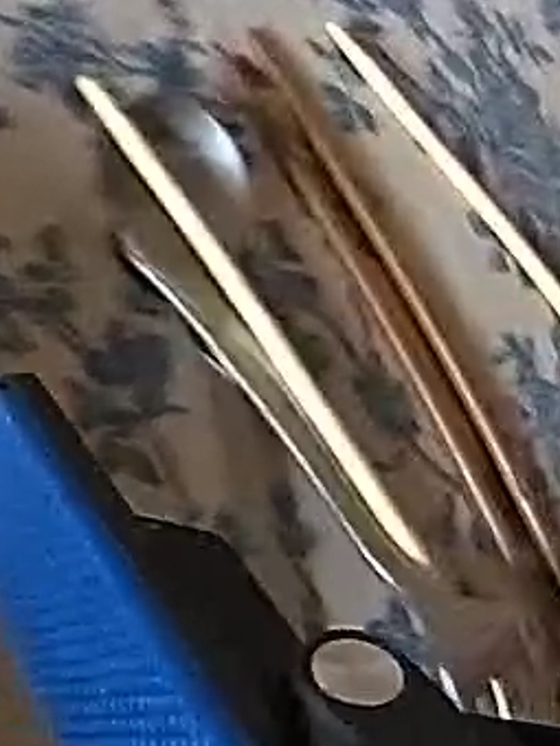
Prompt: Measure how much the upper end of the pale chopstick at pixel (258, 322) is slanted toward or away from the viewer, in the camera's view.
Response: 4 degrees away.

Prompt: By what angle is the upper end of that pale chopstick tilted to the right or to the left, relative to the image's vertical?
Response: 34 degrees left.

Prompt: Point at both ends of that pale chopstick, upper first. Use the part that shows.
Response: (78, 73) and (422, 578)

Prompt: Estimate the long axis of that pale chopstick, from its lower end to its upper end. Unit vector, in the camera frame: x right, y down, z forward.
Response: [-0.58, -0.81, 0.03]

